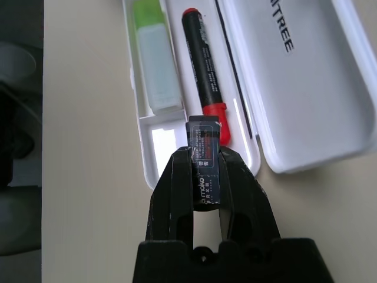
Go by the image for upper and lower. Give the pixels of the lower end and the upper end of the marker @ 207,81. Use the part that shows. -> 226,145 and 187,9
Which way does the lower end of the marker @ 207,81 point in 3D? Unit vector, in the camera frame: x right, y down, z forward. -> [0.23, 0.94, -0.24]
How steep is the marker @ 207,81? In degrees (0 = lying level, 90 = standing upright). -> 1 degree
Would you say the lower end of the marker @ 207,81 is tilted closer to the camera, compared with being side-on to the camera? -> yes
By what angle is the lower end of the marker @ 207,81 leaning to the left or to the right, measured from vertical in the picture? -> 16 degrees to the right
